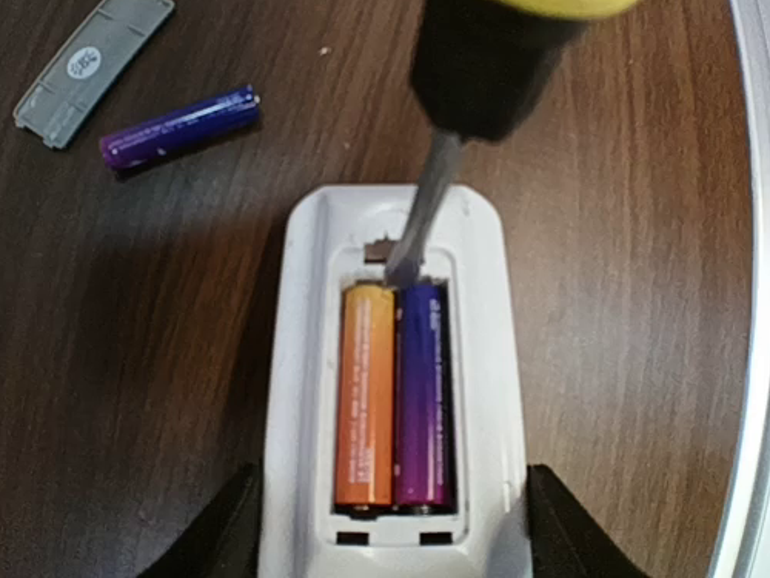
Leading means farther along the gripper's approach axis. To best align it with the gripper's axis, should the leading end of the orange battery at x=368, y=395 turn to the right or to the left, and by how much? Turn it 1 degree left.
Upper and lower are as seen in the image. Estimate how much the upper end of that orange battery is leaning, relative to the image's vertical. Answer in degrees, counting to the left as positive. -2
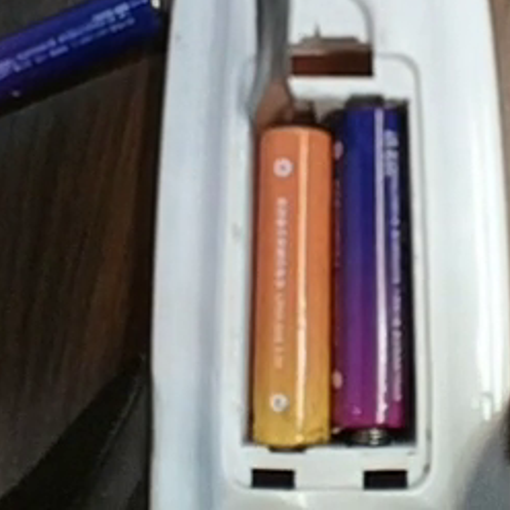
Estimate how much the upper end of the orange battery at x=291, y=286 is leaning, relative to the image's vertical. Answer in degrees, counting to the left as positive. -1
